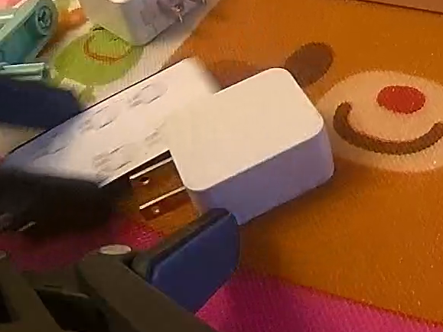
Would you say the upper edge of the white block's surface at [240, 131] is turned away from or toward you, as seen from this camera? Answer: Away from me.
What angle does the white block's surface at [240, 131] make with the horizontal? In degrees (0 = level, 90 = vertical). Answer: 7 degrees.
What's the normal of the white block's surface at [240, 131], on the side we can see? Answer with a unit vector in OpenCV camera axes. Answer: (-0.32, -0.68, -0.66)
